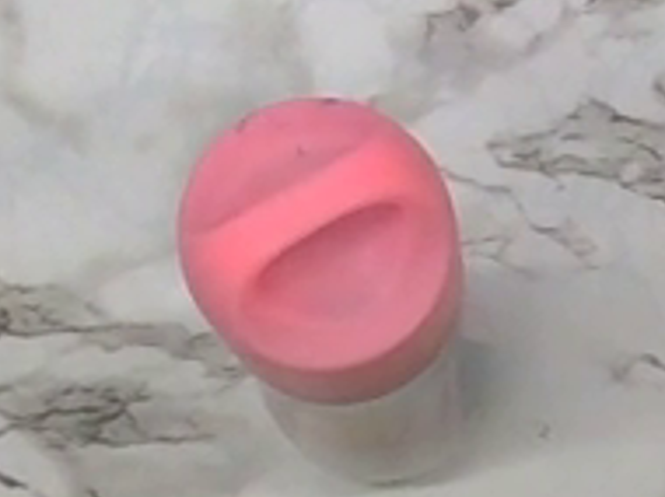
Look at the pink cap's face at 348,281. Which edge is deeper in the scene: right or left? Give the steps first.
Normal (right, down, forward): (0.14, 0.18, -0.97)
Result: Right

